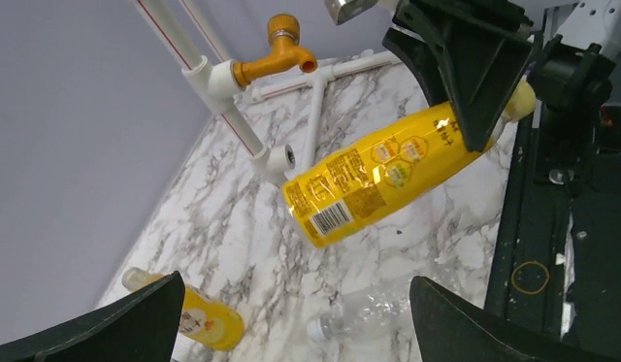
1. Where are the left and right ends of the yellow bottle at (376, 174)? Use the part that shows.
(296, 222) and (464, 122)
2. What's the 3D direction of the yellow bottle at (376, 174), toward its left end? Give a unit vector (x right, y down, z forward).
x=-0.85, y=0.51, z=0.10
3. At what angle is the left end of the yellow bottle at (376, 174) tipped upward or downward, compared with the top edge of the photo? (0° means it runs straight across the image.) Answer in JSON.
{"direction": "down", "degrees": 31}
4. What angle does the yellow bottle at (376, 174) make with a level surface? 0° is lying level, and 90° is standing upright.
3°
